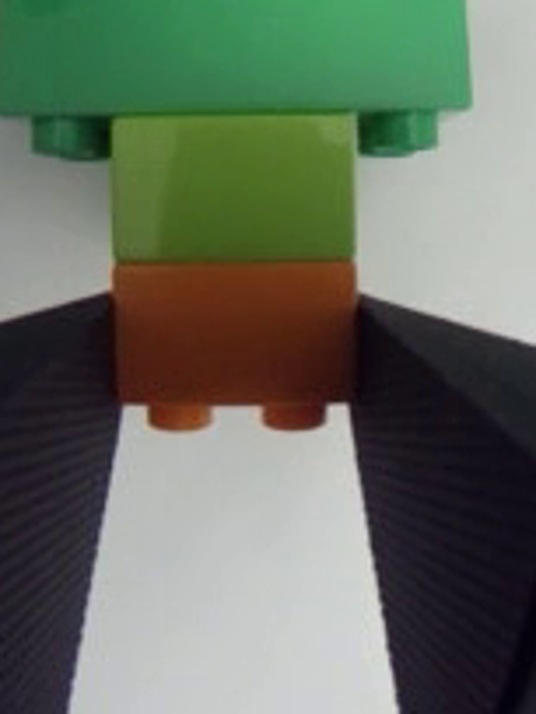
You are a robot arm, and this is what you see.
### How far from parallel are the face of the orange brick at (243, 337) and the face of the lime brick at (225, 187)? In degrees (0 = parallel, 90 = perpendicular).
4 degrees.

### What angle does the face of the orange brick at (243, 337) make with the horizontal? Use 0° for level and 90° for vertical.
8 degrees.

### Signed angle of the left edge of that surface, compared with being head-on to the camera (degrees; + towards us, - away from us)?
-2

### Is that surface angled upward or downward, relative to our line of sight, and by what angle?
Down by 15 degrees.

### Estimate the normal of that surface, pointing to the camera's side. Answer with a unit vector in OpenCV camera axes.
x=0.00, y=0.28, z=-0.96

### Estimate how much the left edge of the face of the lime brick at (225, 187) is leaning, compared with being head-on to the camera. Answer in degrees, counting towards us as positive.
-3

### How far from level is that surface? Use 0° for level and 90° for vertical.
5 degrees.

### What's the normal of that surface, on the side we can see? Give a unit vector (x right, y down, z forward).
x=0.00, y=0.21, z=-0.98

